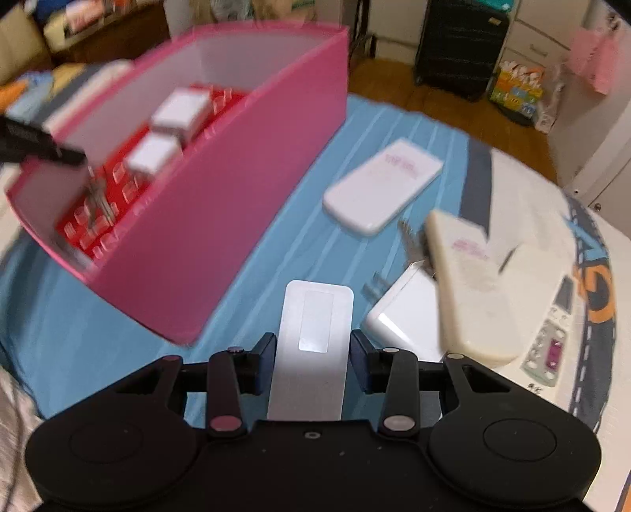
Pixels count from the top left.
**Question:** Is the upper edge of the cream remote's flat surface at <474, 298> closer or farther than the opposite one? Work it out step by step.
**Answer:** Normal (right, down, forward): x=0.21, y=-0.62, z=-0.75
Result: Farther

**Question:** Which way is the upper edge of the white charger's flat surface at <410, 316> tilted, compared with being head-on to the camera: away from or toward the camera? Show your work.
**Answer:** Normal (right, down, forward): x=-0.04, y=-0.53, z=-0.85
Result: Away from the camera

